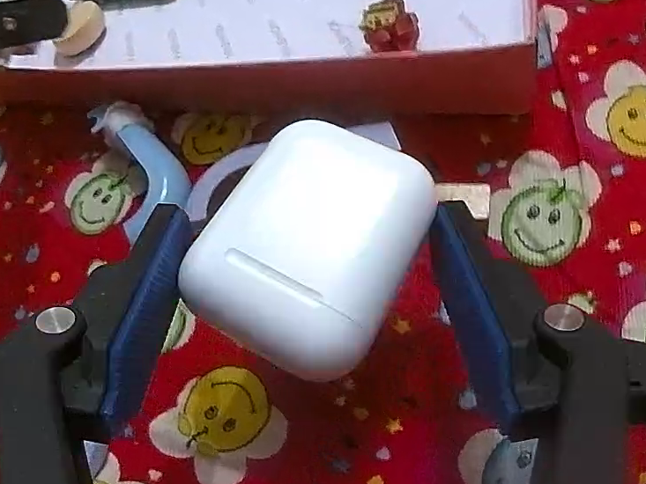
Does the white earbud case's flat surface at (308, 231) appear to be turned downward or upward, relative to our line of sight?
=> Up.
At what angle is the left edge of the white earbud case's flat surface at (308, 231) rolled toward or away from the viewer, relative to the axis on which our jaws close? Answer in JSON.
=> {"direction": "away", "degrees": 4}
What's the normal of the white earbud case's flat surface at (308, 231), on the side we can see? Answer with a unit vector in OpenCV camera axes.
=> x=-0.05, y=-0.38, z=-0.92
